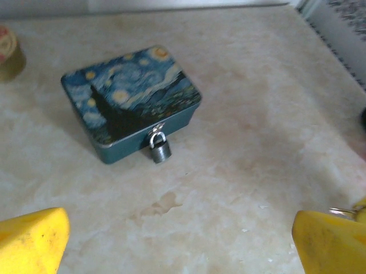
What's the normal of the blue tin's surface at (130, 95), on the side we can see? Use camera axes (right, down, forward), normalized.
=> x=0.23, y=-0.44, z=-0.87
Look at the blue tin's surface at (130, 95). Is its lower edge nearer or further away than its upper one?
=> nearer
